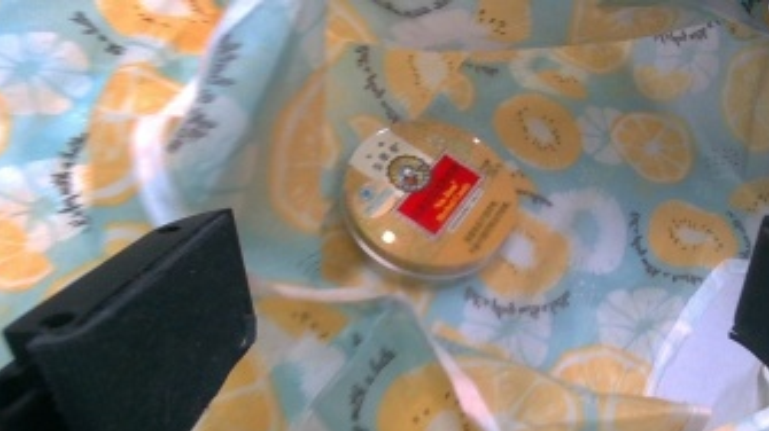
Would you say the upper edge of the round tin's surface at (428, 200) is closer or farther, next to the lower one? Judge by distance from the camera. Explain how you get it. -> Normal (right, down, forward): [0.09, -0.54, -0.84]
Result: Farther
